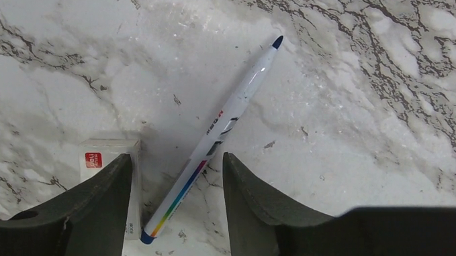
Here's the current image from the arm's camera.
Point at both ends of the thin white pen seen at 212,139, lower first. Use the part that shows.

143,242 and 282,36

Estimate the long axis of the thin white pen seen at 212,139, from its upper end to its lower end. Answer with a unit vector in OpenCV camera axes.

x=-0.55, y=0.82, z=0.14

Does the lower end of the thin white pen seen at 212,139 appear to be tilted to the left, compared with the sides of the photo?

Yep

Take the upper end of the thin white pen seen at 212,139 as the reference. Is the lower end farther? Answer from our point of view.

Yep

